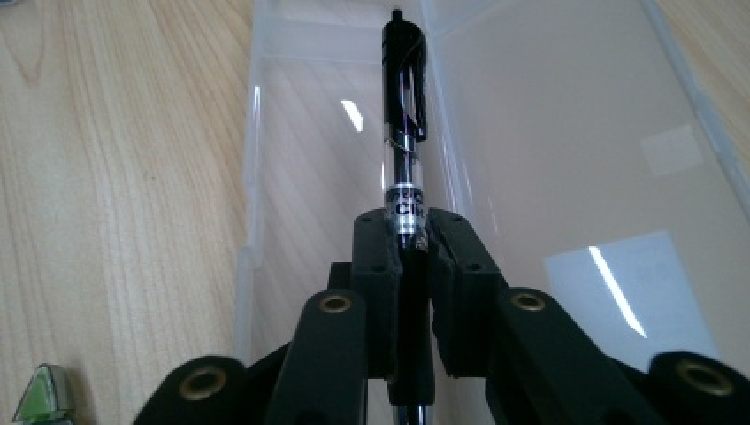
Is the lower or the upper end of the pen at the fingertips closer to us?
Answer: lower
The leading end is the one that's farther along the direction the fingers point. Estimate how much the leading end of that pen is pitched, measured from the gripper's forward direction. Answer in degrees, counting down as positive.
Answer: -55
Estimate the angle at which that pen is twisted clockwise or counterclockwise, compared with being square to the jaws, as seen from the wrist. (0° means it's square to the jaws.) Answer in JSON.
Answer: {"direction": "counterclockwise", "degrees": 1}
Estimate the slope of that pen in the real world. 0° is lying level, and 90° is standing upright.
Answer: 5 degrees
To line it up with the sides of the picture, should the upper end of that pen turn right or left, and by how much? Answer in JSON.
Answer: {"turn": "right", "degrees": 2}
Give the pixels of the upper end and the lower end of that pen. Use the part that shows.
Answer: (401, 9) and (417, 424)
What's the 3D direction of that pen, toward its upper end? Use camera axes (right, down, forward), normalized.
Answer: [-0.01, -0.95, 0.31]
